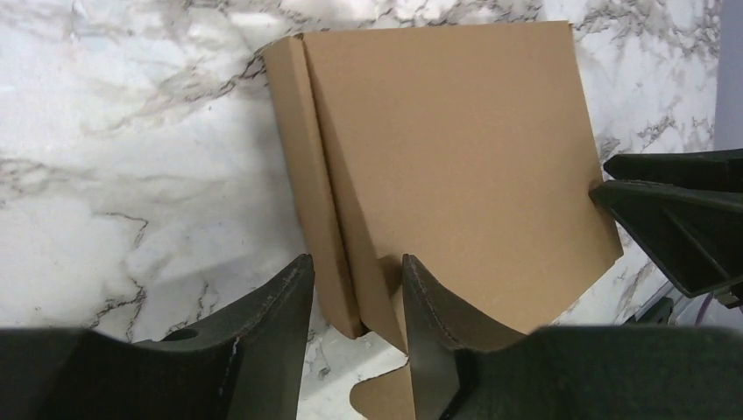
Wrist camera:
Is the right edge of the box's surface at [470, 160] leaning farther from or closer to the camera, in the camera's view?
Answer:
Farther.
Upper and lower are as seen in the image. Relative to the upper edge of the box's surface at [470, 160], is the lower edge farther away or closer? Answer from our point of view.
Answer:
Closer.
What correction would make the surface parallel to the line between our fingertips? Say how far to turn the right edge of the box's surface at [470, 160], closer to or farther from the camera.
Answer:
Turn it closer to the camera by 32 degrees.
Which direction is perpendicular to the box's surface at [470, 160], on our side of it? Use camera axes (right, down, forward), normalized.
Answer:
[0.53, -0.09, -0.84]
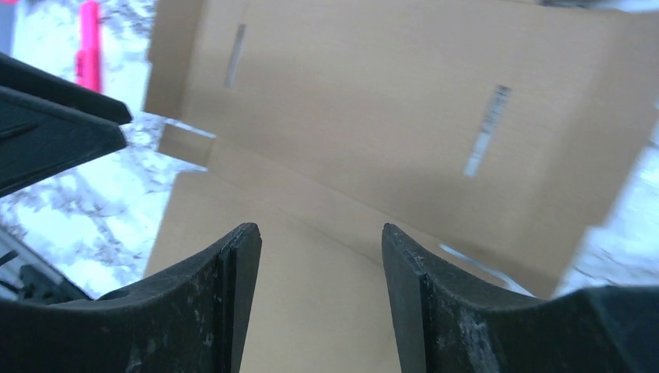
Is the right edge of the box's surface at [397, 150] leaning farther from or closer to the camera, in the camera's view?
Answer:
Closer.
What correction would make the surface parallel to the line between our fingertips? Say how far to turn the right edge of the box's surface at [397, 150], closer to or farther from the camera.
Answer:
Turn it farther from the camera by 28 degrees.
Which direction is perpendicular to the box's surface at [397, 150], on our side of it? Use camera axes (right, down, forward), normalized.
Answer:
[-0.48, -0.01, -0.88]
